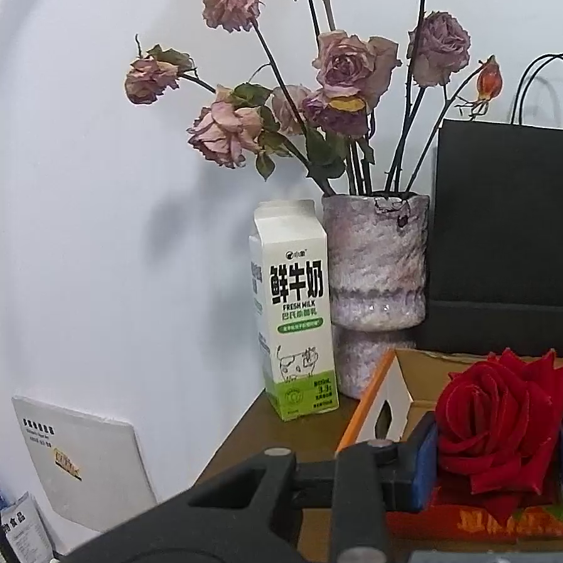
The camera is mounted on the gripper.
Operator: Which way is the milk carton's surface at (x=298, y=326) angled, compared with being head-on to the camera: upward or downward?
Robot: downward
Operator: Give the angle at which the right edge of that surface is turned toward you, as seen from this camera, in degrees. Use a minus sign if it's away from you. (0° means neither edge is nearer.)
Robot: -17
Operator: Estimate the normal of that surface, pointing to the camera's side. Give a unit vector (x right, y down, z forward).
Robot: (0.25, 0.18, -0.95)
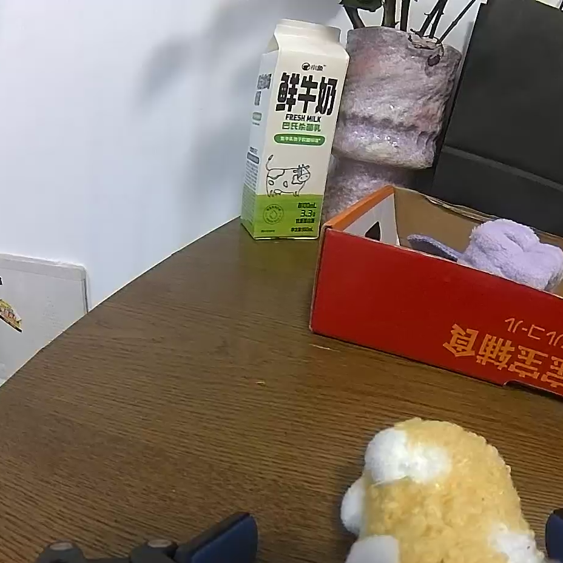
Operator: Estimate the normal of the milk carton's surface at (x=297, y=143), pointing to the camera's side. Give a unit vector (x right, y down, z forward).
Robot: (0.28, 0.38, -0.88)
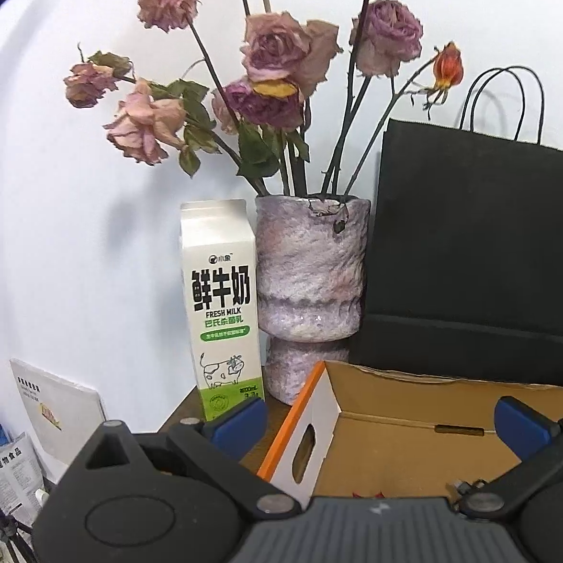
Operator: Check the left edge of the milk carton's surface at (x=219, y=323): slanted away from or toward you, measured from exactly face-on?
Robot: toward me
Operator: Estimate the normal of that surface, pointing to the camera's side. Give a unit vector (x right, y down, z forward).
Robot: (0.31, 0.24, -0.92)
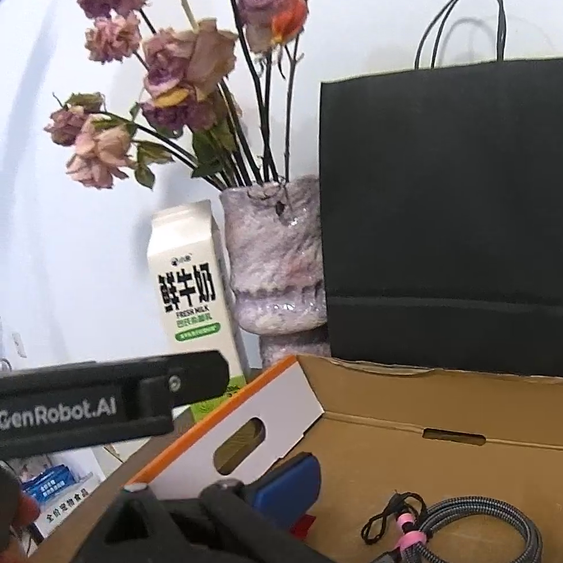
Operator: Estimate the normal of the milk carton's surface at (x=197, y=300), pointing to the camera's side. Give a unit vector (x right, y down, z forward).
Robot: (0.02, 0.19, -0.98)
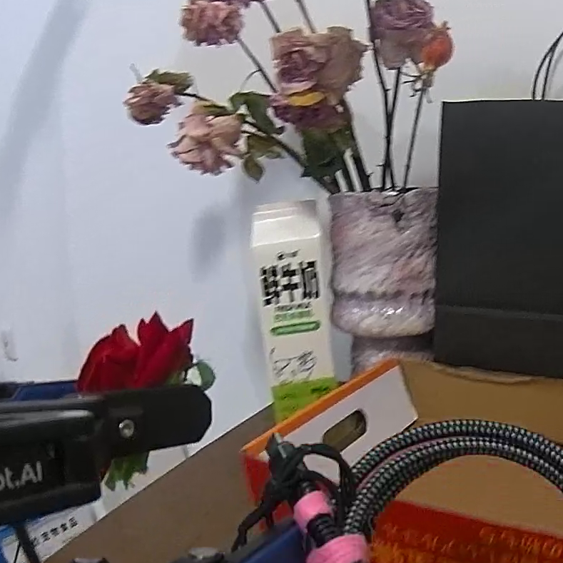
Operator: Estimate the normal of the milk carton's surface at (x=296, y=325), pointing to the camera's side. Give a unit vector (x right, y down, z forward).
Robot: (-0.05, 0.14, -0.99)
